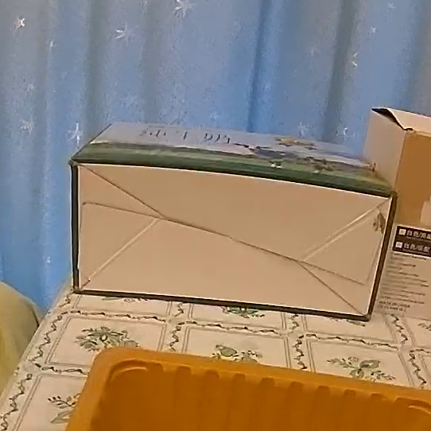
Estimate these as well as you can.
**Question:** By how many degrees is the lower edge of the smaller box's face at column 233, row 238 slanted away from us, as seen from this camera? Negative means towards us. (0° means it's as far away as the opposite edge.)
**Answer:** 18

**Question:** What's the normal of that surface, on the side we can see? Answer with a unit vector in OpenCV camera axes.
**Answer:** [-0.02, 0.27, -0.96]

